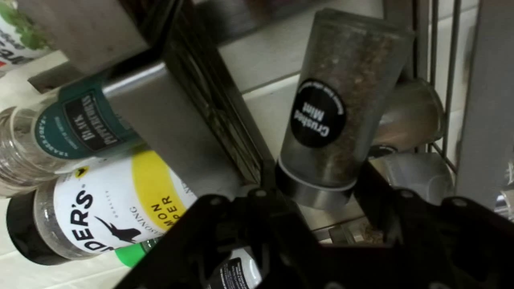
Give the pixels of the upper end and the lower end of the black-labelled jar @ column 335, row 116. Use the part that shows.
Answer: column 368, row 16 and column 305, row 205
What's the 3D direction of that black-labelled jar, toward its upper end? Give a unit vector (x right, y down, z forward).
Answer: [0.19, -0.88, -0.44]
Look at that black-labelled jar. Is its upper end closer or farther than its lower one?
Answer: Closer
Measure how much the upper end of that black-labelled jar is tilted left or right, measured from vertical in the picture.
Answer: 18° right
